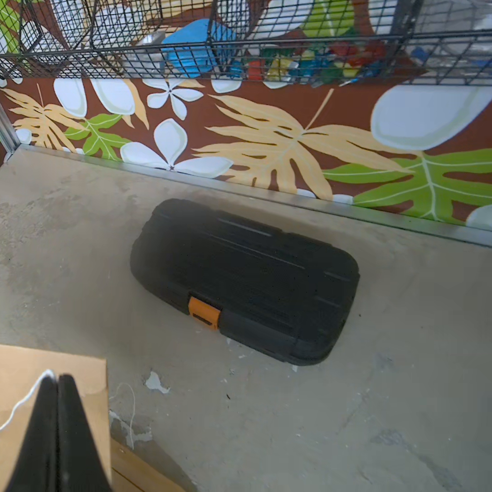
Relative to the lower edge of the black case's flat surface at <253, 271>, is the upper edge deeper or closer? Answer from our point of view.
Deeper.
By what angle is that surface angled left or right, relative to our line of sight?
7 degrees right.
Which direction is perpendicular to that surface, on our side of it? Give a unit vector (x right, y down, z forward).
x=0.08, y=-0.54, z=-0.84
